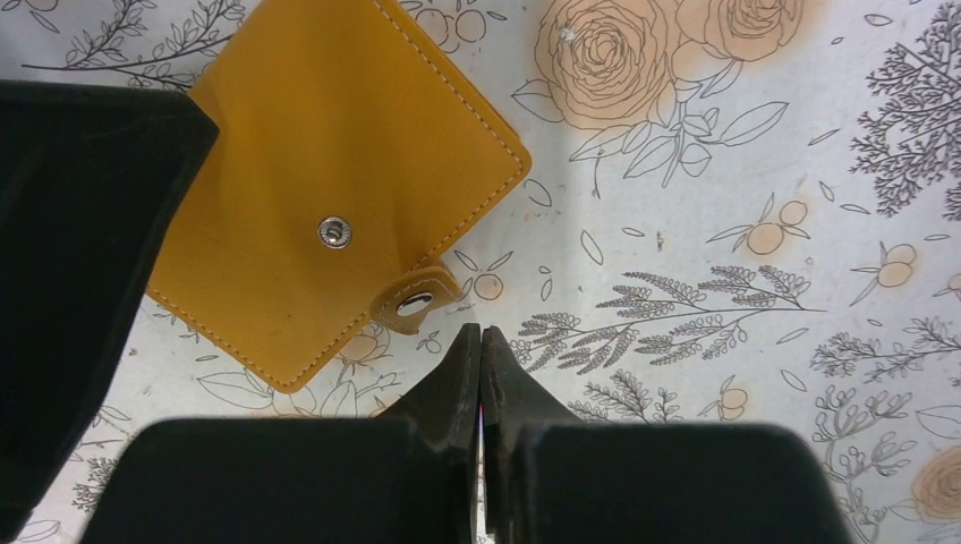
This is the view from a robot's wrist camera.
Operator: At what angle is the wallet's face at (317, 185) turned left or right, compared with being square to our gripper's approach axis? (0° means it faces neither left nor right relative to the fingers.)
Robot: right by 2°
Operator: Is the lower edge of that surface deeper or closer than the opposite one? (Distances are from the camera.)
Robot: deeper
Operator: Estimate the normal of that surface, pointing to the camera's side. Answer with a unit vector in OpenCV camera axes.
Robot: x=0.02, y=0.38, z=-0.92
